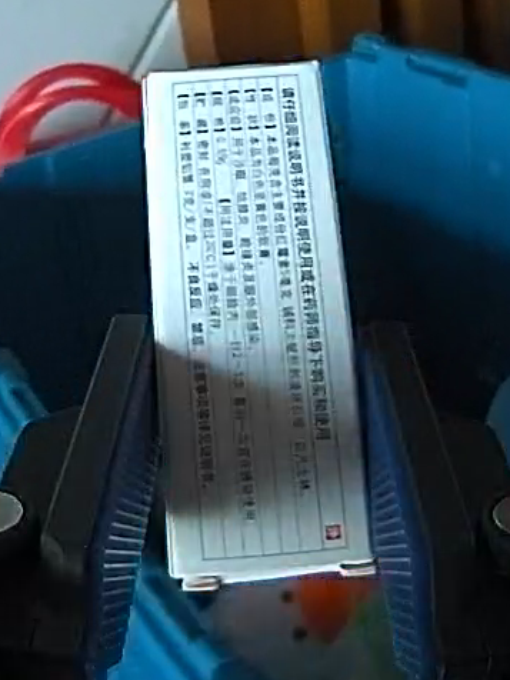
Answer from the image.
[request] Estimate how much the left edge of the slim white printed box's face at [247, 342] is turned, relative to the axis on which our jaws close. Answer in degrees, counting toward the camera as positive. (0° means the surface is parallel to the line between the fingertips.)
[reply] -2
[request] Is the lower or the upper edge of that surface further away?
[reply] Upper.
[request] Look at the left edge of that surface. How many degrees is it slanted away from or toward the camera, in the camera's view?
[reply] Away by 2°.
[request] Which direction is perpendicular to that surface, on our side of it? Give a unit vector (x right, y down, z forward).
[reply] x=-0.03, y=-0.15, z=-0.99
